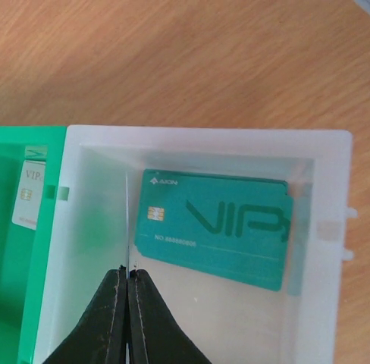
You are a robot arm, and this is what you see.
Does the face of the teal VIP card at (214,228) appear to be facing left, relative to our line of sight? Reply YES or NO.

YES

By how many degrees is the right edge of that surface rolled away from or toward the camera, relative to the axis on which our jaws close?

25° toward

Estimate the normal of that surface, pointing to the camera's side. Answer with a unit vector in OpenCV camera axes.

x=-0.24, y=-0.09, z=-0.97

